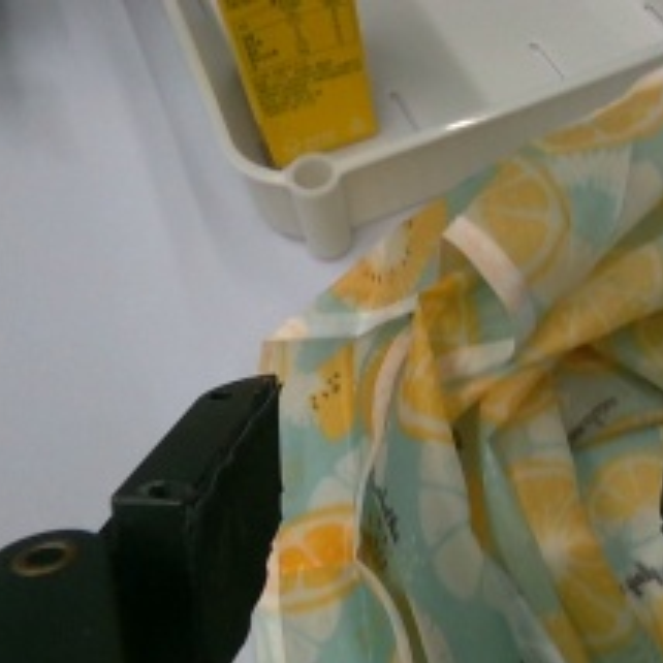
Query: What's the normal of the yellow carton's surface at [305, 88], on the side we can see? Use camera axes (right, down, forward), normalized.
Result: x=0.30, y=0.78, z=-0.55
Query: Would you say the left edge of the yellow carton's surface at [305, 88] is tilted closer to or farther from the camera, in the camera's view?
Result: closer to the camera
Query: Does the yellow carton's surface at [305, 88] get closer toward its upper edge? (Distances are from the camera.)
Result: yes
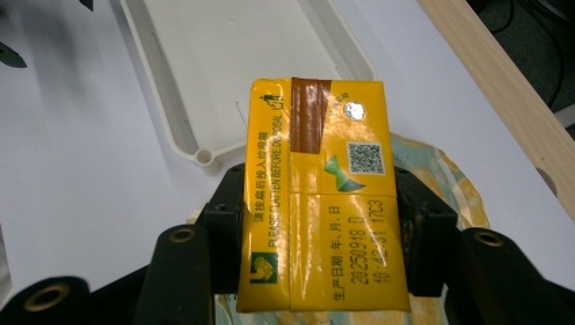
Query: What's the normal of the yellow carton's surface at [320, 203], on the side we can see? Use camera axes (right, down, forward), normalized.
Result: x=0.00, y=-0.31, z=-0.95
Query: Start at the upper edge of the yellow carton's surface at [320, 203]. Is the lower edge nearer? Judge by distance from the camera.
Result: yes
